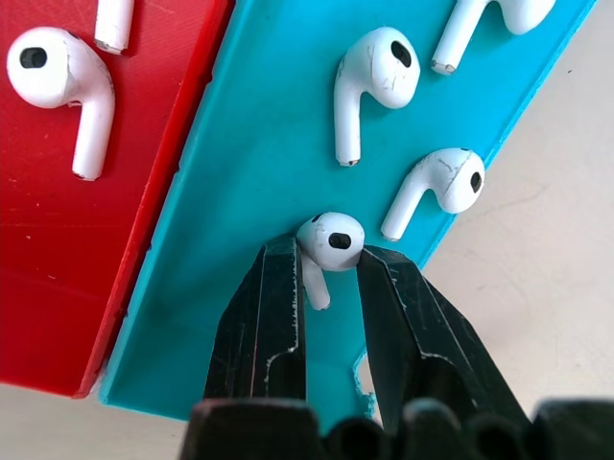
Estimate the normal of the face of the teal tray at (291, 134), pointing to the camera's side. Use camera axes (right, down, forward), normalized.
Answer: (0.17, 0.40, -0.90)
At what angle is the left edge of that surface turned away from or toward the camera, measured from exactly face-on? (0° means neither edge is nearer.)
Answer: Toward by 8 deg
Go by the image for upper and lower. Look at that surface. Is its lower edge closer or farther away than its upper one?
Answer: Farther away
